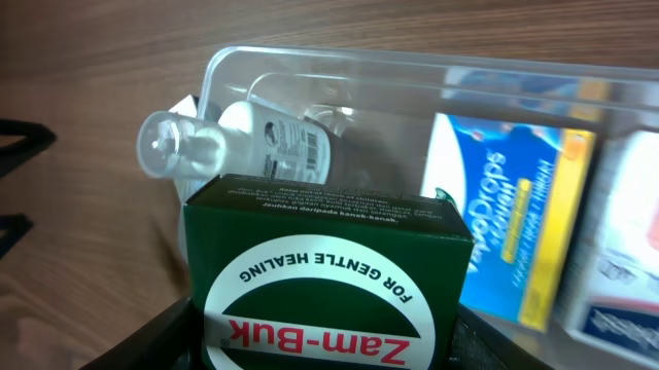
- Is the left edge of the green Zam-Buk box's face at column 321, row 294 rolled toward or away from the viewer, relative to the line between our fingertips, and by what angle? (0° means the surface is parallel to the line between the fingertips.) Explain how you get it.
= Normal (right, down, forward): x=-0.05, y=0.28, z=-0.96
Line between the fingertips: x=1.00, y=0.01, z=0.00
Result: Away by 3°.
